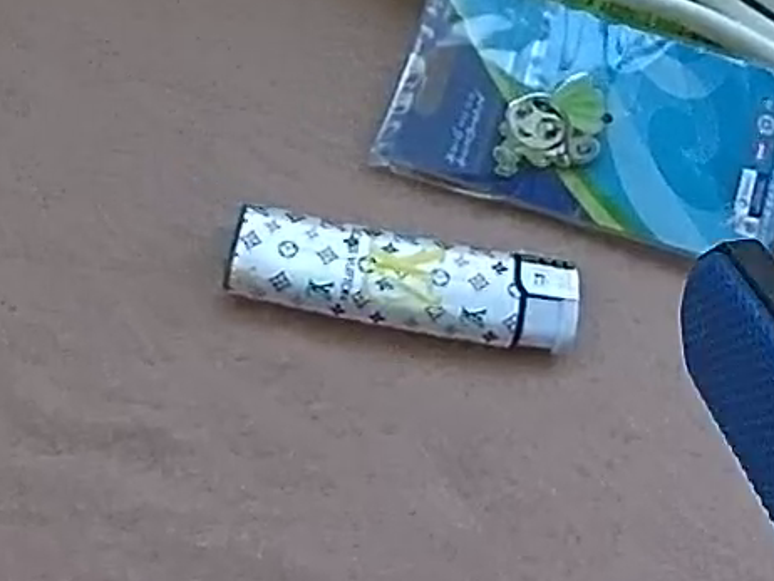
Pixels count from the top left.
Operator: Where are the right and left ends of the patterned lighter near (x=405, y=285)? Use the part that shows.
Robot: (x=582, y=314) and (x=228, y=250)
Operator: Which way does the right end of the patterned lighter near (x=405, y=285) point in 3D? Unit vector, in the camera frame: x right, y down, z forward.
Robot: [0.98, 0.19, 0.07]
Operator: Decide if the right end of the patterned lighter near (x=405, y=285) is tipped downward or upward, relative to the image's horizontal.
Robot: Down
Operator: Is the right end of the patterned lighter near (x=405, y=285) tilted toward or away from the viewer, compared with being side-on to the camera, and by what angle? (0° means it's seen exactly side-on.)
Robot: 5° away
